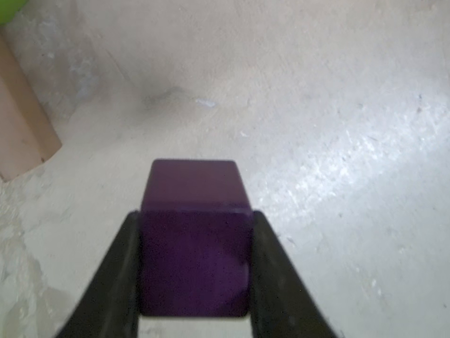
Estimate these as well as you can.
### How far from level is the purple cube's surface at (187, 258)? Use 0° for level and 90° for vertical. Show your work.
Normal (right, down, forward): x=0.06, y=0.36, z=-0.93
Up: x=0.01, y=0.47, z=-0.88
Result: 7 degrees

